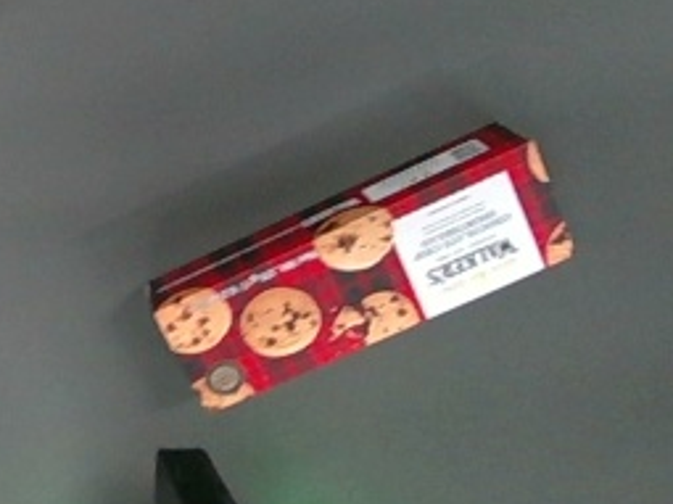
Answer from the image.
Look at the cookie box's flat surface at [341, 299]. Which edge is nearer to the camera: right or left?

Left

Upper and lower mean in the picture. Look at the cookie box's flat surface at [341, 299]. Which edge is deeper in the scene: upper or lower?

Lower

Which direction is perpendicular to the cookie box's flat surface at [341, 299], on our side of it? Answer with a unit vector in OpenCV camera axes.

[0.29, 0.40, -0.87]

